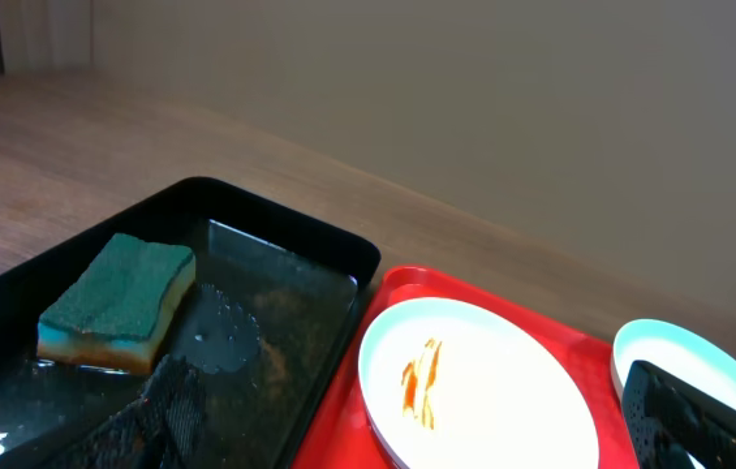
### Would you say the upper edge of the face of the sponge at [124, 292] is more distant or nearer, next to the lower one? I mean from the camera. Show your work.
Normal (right, down, forward): x=0.31, y=-0.79, z=-0.54
Result: More distant.

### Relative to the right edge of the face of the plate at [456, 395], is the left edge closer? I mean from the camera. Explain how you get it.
Normal (right, down, forward): x=0.28, y=-0.80, z=-0.53
Result: Yes.

